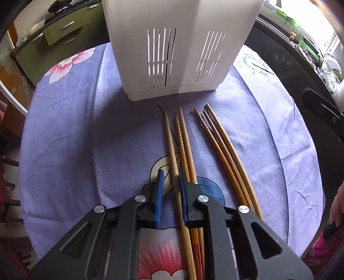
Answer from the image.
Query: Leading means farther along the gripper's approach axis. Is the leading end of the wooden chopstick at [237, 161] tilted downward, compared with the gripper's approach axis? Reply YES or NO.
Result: NO
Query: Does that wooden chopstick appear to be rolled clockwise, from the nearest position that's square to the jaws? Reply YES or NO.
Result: NO
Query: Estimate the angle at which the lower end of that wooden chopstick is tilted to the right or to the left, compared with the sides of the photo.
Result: Right by 25°.
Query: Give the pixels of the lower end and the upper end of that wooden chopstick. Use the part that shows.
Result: [261, 221] and [205, 104]
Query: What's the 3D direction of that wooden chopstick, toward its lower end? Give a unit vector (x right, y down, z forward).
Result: (0.39, 0.86, -0.32)
